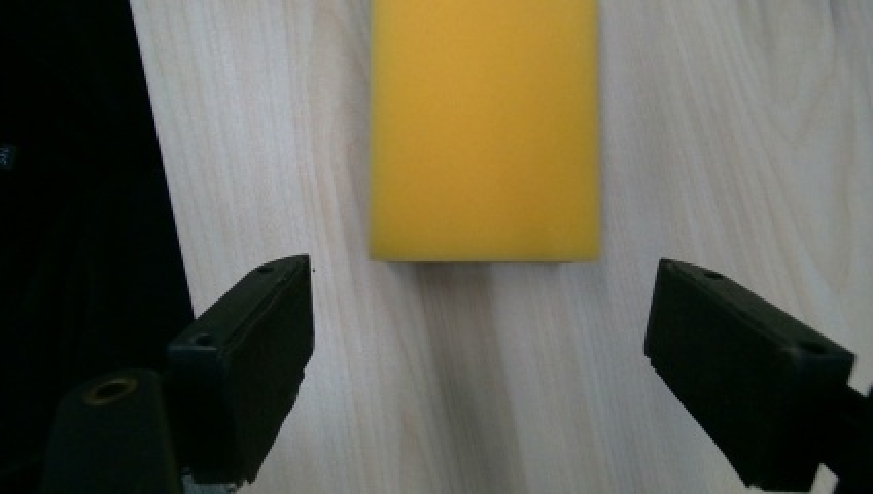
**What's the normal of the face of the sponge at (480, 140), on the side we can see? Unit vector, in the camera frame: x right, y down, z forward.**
x=0.02, y=-0.02, z=-1.00

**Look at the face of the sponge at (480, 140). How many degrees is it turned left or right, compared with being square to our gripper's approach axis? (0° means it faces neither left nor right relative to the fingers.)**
0°.

